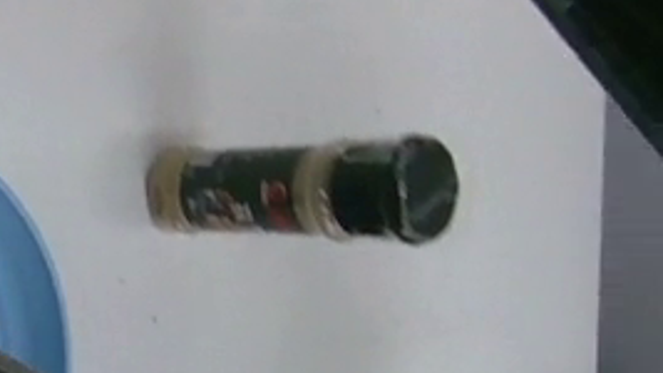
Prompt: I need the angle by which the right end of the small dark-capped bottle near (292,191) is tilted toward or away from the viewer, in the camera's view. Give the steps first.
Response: Ends: right (458,193); left (147,190)
Axis, left to right (right, down, forward): x=0.84, y=0.01, z=-0.54
Result: 35 degrees toward.

